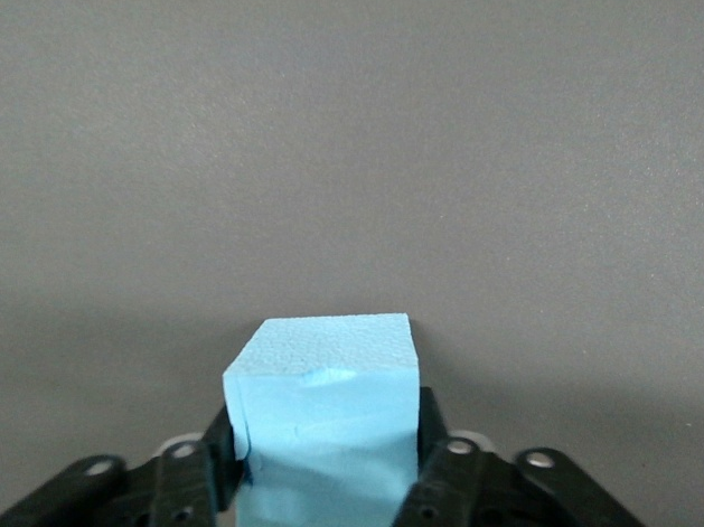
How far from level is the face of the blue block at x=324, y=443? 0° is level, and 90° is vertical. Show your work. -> Normal (right, down, forward): (0.02, 0.21, -0.98)
Up: (-0.06, -0.01, -1.00)
Result: 14 deg.
